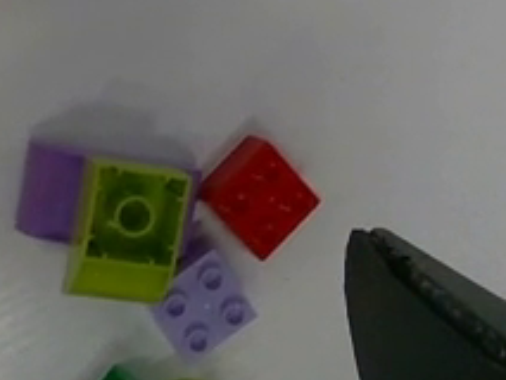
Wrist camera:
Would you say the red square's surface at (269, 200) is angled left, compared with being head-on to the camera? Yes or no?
no

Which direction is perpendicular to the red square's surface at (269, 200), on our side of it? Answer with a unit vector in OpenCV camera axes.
x=0.39, y=0.09, z=-0.91

